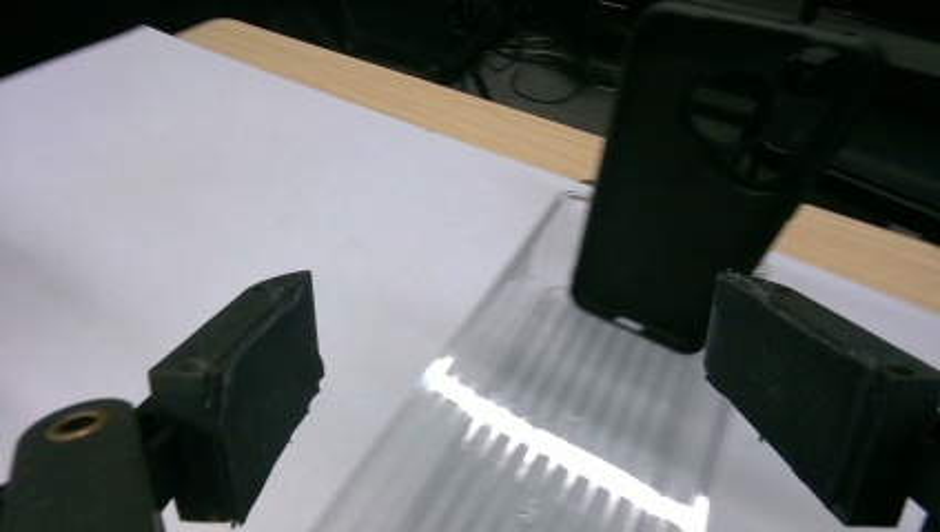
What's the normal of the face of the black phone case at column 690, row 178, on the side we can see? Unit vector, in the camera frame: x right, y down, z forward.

x=-0.47, y=0.63, z=-0.61

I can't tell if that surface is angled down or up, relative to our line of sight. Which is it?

Down.

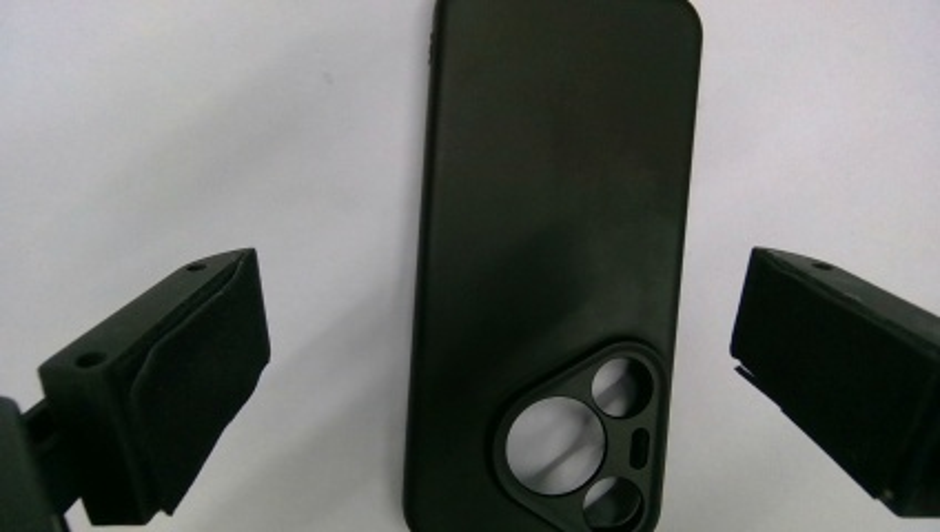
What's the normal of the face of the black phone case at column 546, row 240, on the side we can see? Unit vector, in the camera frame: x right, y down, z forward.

x=0.11, y=0.06, z=-0.99

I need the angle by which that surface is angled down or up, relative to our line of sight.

1 degree down.

